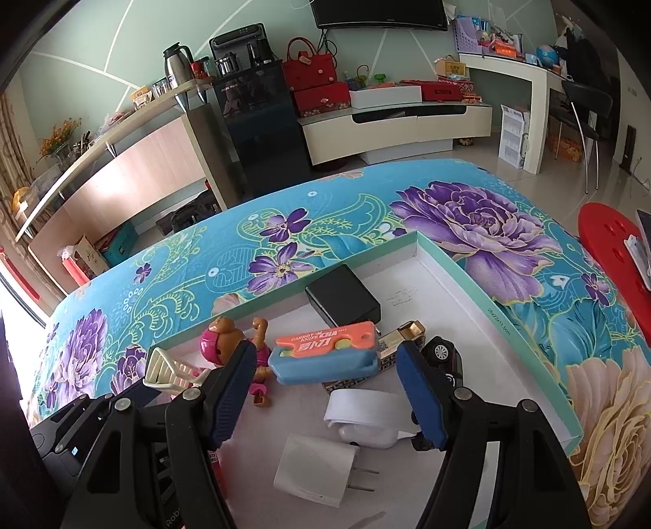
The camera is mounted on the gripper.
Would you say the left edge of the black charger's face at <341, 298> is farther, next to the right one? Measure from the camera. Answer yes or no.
yes

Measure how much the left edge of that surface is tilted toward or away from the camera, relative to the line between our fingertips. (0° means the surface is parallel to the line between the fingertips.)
11 degrees away from the camera

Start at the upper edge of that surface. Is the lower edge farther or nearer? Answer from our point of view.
nearer

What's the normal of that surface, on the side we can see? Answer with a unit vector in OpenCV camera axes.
(-0.18, -0.62, -0.76)

